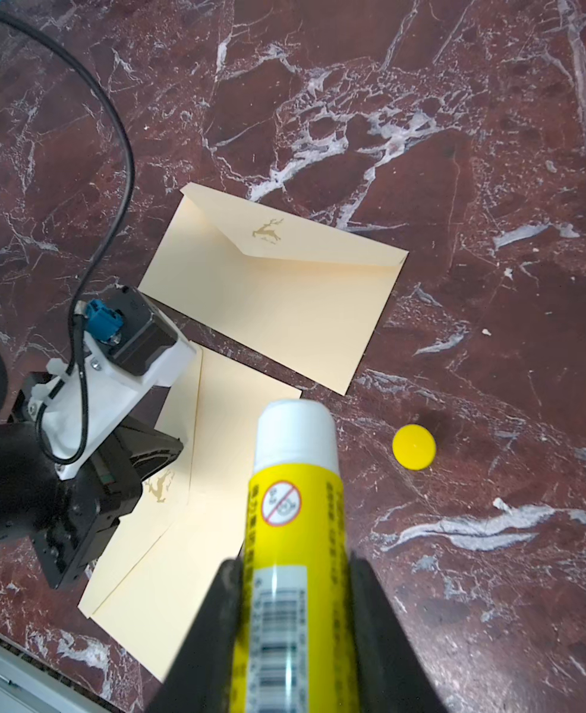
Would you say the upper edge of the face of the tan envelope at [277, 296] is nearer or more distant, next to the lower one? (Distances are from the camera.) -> more distant
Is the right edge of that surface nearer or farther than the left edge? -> nearer
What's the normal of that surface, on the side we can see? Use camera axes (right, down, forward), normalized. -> (-0.34, -0.22, -0.91)
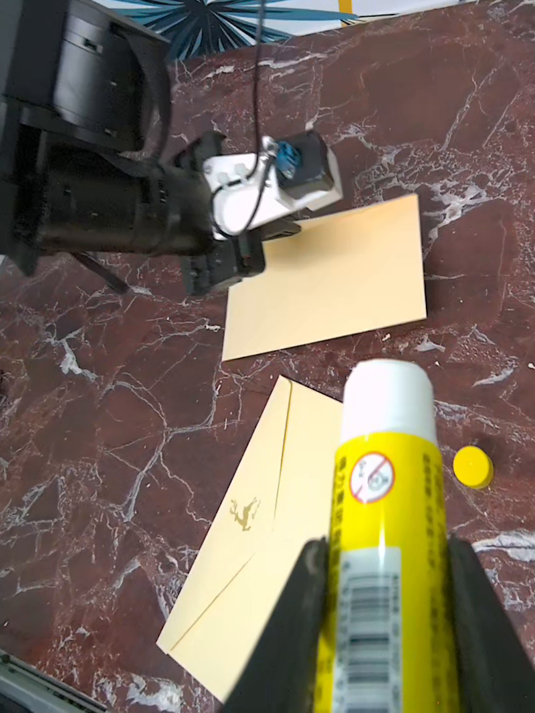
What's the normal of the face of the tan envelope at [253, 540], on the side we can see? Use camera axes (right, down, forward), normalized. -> (-0.53, -0.31, -0.79)
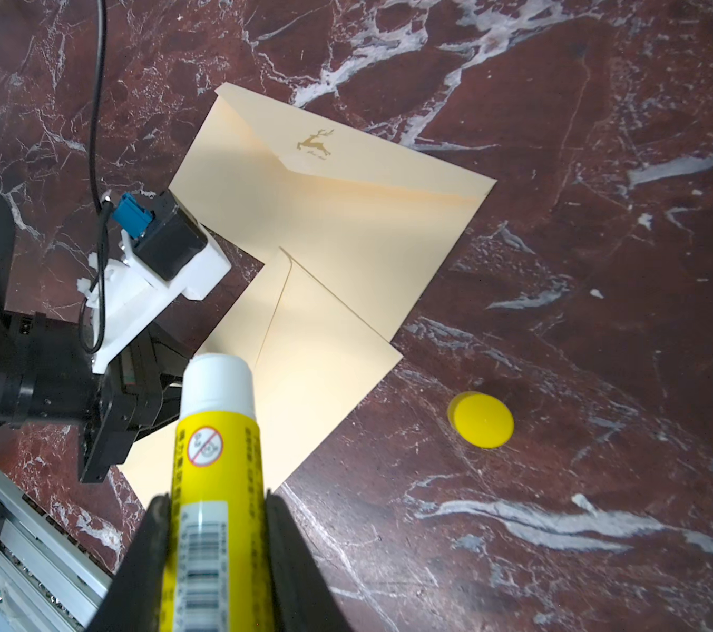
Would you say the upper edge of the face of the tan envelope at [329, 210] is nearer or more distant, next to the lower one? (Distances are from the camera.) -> more distant
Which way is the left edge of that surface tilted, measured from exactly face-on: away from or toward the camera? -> away
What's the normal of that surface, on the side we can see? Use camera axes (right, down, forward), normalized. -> (-0.09, -0.12, -0.99)
